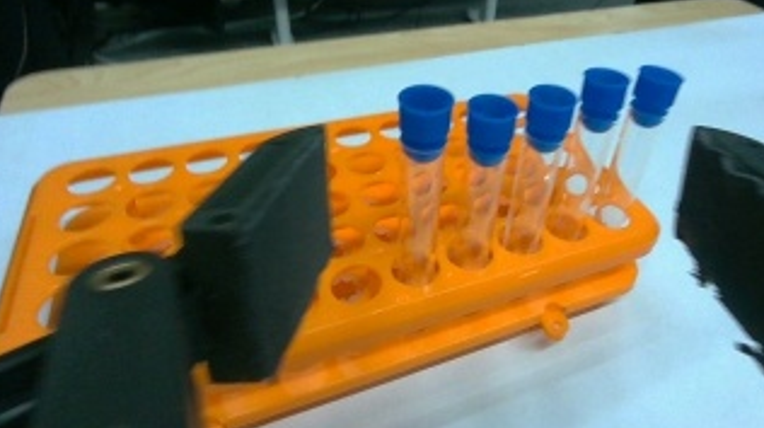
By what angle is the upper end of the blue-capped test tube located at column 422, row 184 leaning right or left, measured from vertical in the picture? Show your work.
Ends: upper column 426, row 86; lower column 417, row 284
Result: 3 degrees right.
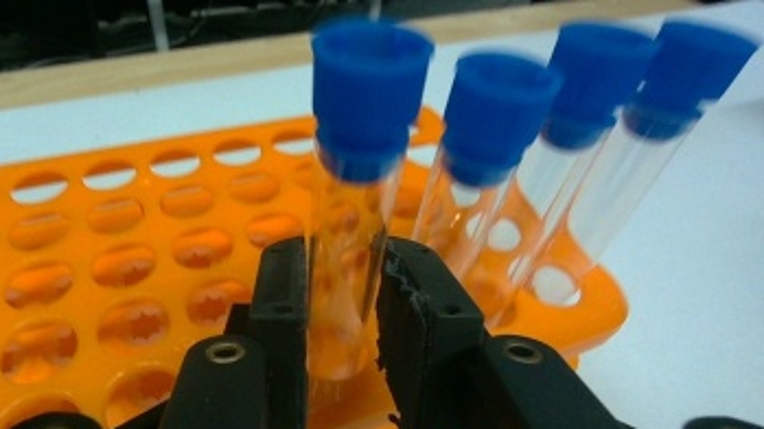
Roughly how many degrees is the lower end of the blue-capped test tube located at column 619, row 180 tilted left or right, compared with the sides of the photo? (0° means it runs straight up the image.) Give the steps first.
Ends: lower column 545, row 302; upper column 714, row 27
Result: 32 degrees left.
